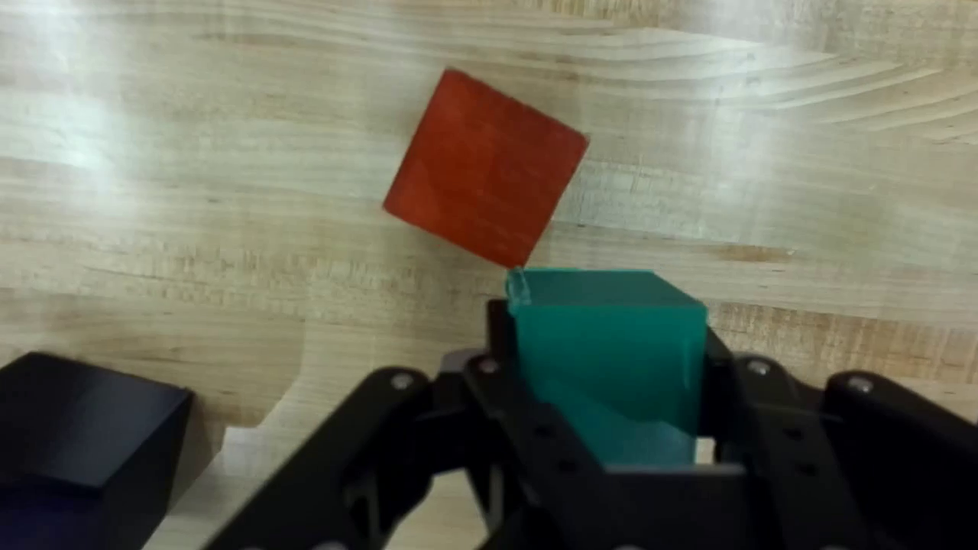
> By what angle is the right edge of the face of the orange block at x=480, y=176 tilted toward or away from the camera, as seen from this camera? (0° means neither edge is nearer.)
0°
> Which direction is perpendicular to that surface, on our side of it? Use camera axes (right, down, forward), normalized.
(0.02, 0.27, -0.96)
